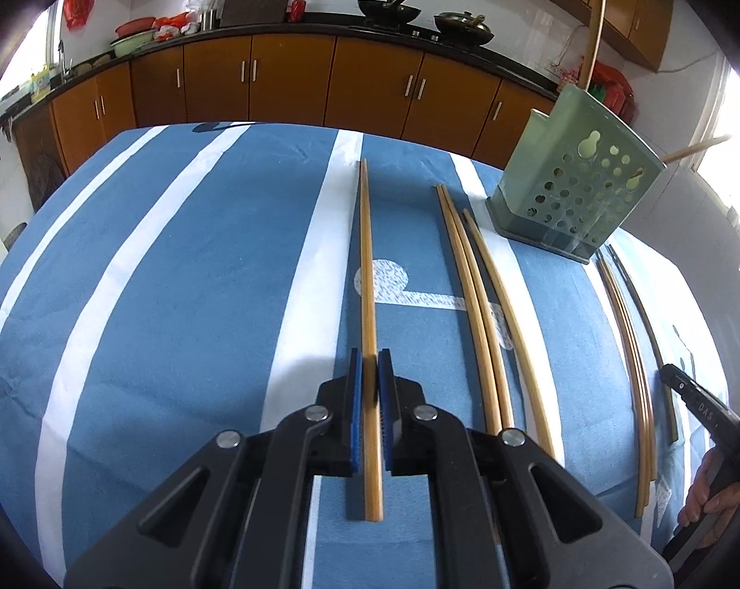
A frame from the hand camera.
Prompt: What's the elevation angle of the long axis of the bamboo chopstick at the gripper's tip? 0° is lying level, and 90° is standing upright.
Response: 1°

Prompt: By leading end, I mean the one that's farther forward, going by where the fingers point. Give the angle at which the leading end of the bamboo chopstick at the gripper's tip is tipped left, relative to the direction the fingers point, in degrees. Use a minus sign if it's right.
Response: 2

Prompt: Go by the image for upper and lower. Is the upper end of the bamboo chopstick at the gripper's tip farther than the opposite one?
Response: yes

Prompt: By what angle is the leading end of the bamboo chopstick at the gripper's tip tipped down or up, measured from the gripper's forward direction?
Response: 37° up

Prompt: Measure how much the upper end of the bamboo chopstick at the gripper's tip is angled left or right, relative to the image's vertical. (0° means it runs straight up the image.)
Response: 2° left

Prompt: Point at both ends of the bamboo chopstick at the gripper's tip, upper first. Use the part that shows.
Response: x=363, y=159 and x=374, y=521

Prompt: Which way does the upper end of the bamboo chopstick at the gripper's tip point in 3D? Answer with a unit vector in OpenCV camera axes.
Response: (-0.03, -0.80, 0.60)

